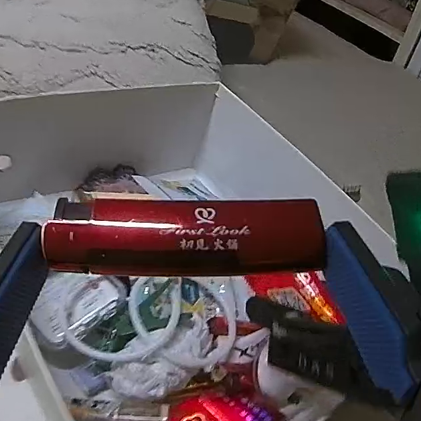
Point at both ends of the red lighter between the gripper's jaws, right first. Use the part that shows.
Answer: 325,235 and 38,234
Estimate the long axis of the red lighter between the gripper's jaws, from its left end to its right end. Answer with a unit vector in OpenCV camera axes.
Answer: (0.99, 0.00, 0.12)
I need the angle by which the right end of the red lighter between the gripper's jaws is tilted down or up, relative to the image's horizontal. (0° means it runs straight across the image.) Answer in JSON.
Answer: {"direction": "none", "degrees": 0}
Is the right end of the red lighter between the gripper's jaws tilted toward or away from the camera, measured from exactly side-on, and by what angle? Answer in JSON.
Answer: {"direction": "away", "degrees": 3}
